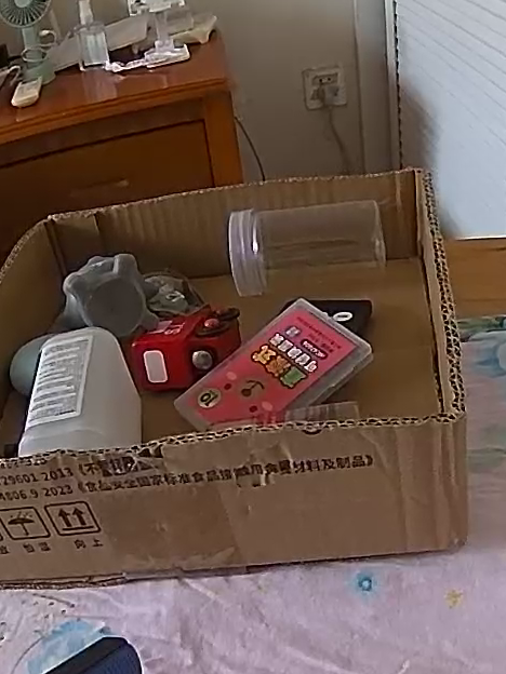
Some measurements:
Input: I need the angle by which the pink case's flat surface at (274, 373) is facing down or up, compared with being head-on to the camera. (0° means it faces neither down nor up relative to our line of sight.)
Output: 40° up.
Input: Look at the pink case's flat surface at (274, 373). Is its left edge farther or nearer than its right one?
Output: Farther.
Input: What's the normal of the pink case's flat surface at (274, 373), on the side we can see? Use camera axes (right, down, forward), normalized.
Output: x=-0.28, y=-0.65, z=-0.71
